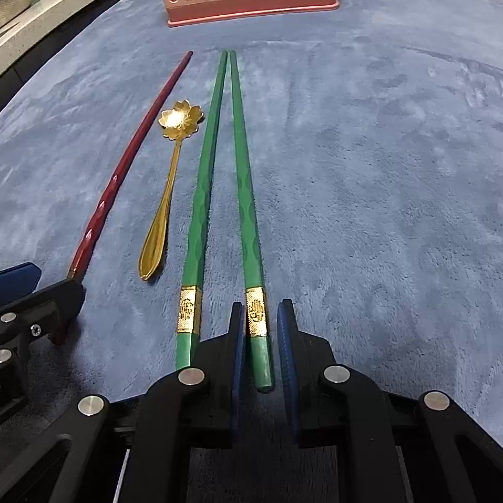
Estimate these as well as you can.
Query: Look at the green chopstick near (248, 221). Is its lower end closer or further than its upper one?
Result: Closer
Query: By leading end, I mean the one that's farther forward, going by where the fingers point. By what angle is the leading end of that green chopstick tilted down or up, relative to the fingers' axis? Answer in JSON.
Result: {"direction": "up", "degrees": 42}
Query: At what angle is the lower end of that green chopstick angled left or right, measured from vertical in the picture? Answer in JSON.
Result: {"direction": "right", "degrees": 5}
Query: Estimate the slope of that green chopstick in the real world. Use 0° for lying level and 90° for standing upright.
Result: 1°
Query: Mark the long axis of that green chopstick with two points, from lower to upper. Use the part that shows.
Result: (264, 392) and (233, 50)
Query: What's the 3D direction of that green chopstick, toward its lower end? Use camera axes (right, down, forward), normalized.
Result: x=0.08, y=0.86, z=-0.50
